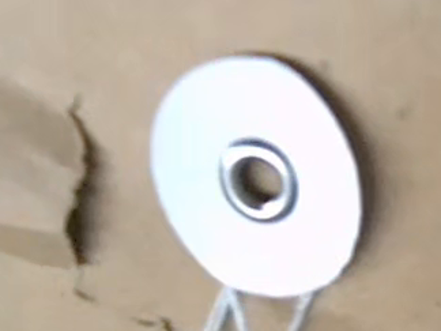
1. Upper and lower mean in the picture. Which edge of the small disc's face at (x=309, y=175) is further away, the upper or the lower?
The lower edge.
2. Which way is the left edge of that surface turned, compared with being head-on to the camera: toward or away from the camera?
Away from the camera.
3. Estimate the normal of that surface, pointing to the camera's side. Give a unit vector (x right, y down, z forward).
(-0.36, 0.39, -0.85)
